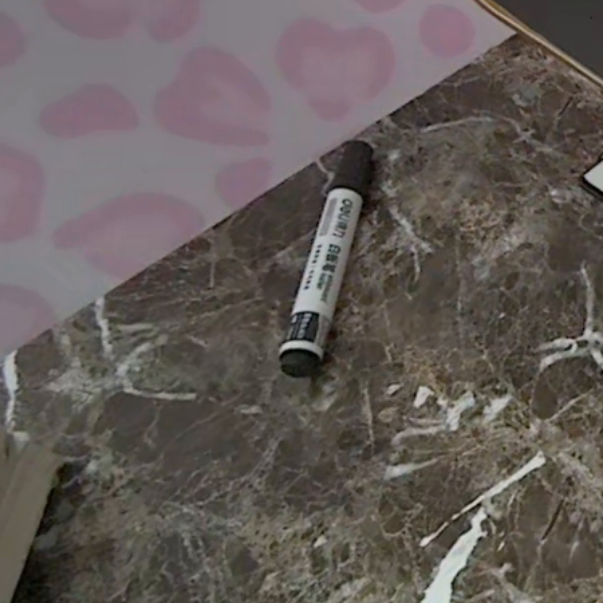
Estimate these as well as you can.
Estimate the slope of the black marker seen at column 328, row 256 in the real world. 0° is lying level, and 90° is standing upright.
2 deg.
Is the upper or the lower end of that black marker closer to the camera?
Lower.
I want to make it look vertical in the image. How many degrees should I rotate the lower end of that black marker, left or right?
Turn it 16 deg right.
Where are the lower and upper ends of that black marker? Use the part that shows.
column 293, row 376 and column 362, row 140
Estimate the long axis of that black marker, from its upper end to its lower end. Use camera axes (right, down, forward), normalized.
[-0.18, 0.76, -0.63]
